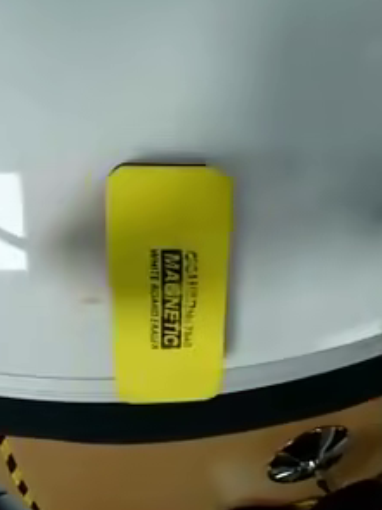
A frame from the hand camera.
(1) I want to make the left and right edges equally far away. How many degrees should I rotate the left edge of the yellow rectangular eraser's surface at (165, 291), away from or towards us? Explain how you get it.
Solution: Normal (right, down, forward): x=0.16, y=0.28, z=-0.95
Result: Turn it away from us by 6°.
